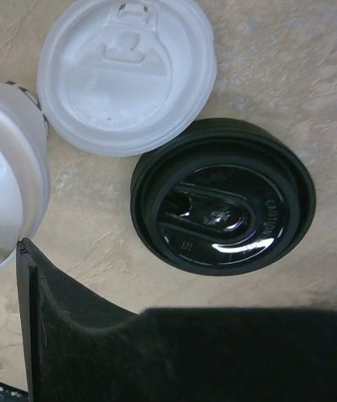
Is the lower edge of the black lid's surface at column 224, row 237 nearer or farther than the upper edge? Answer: farther
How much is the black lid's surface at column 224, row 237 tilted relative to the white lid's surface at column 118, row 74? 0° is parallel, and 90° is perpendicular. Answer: 8 deg
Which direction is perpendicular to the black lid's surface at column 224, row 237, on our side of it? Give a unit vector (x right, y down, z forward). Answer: x=0.00, y=0.38, z=-0.93
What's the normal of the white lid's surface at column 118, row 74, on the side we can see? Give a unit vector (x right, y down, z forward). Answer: x=0.12, y=0.43, z=-0.89
